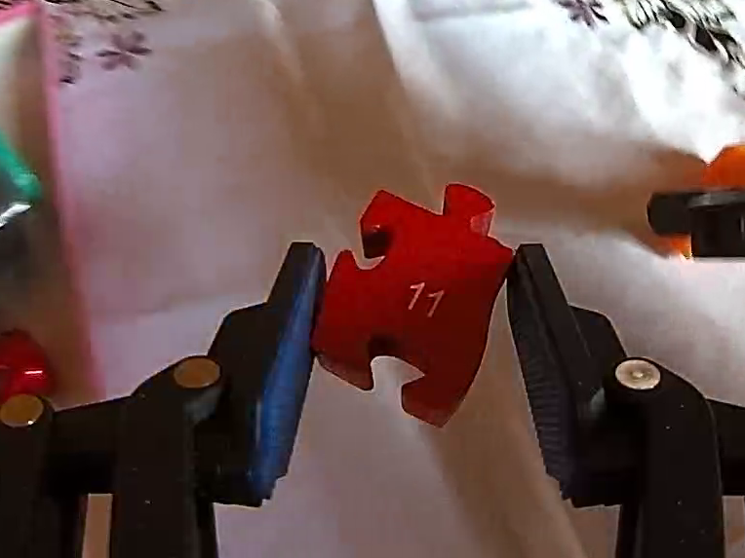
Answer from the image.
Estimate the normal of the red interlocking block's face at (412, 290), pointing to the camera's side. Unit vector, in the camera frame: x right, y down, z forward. x=-0.04, y=-0.32, z=-0.95
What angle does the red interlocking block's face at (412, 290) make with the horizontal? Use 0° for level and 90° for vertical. 11 degrees.
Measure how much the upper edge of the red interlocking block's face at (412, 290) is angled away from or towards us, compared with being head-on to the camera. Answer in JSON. {"direction": "away", "degrees": 17}
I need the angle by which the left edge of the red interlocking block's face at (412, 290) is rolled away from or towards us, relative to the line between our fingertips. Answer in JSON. {"direction": "none", "degrees": 0}
